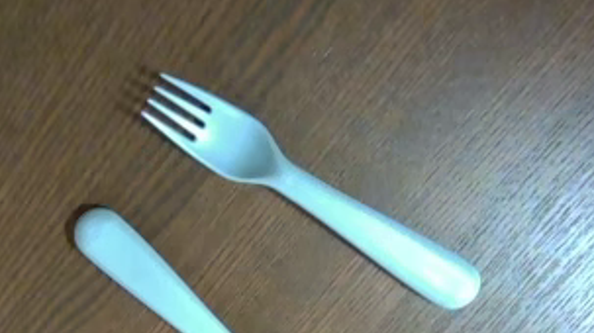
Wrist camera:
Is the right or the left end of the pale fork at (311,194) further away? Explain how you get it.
Ends: right (473,298); left (152,93)
Axis, left to right (right, down, forward): [0.83, 0.53, 0.19]
Result: right
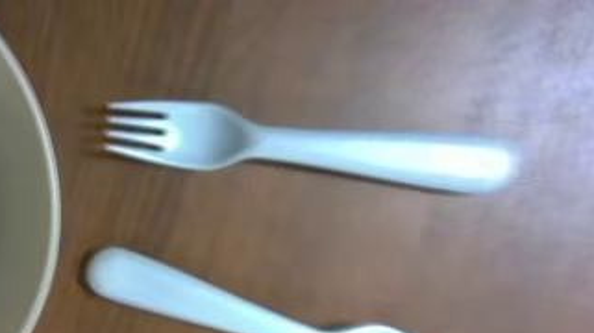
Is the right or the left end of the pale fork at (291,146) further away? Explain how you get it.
Ends: right (515,171); left (105,126)
Axis, left to right (right, down, forward): [0.94, 0.15, 0.29]
Result: right
